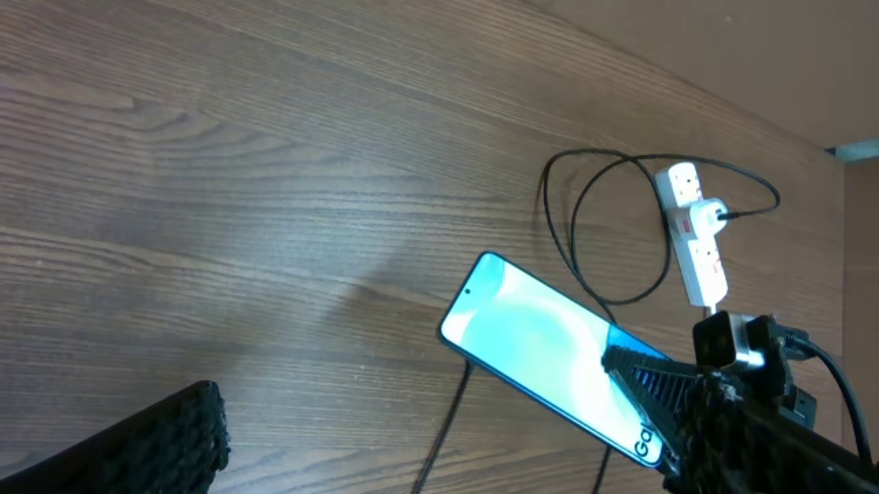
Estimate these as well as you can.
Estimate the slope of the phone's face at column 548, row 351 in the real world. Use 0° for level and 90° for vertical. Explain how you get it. Normal (right, down, forward): (0.18, -0.42, -0.89)
Up: (0.42, -0.07, -0.90)
Result: 25°
